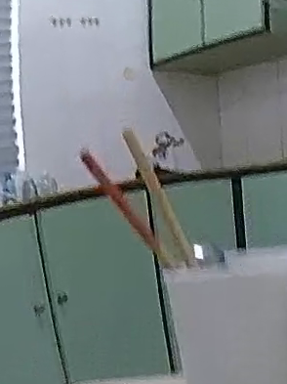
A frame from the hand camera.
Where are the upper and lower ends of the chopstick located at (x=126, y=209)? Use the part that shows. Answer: (x=81, y=150) and (x=173, y=270)
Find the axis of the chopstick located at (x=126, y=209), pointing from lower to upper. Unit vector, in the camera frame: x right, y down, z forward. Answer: x=-0.59, y=-0.80, z=0.01
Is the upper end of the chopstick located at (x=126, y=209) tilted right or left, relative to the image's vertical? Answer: Left
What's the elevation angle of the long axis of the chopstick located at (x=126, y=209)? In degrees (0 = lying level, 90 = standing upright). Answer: 62 deg
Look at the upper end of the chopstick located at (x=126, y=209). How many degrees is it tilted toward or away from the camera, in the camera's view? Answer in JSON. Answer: {"direction": "none", "degrees": 0}
